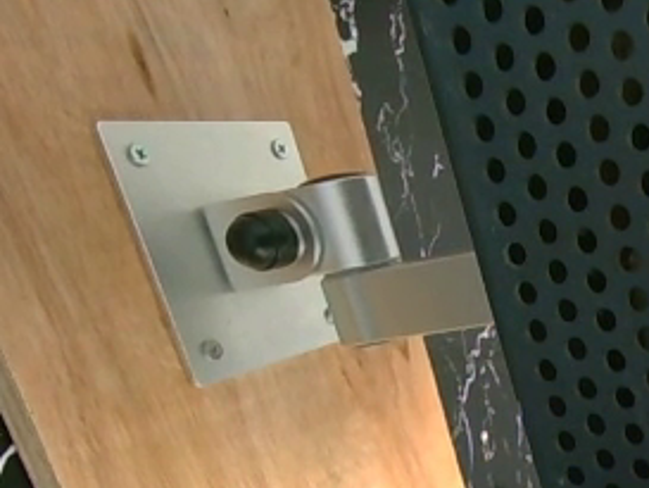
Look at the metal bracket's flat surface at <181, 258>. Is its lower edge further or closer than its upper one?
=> Closer.
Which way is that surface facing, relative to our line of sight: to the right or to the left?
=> Right.
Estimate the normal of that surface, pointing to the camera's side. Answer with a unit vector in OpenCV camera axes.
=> [0.76, -0.20, -0.63]
